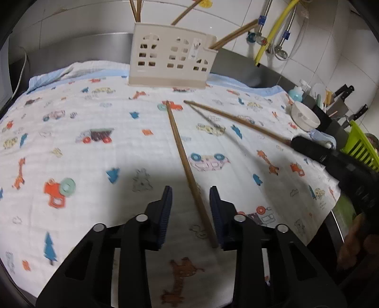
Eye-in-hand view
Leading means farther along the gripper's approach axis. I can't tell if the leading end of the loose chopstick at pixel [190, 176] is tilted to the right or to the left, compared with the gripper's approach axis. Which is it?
left

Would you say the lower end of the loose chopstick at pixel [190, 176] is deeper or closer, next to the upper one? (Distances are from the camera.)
closer

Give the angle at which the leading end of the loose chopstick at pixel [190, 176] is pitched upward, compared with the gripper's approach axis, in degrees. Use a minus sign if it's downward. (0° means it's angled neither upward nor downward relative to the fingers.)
37

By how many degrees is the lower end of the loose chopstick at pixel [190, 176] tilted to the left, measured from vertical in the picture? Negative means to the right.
-19

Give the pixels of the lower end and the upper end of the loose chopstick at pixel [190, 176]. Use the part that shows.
[215, 248] and [166, 103]

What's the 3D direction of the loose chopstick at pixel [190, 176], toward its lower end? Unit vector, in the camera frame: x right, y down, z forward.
(0.28, 0.76, -0.59)

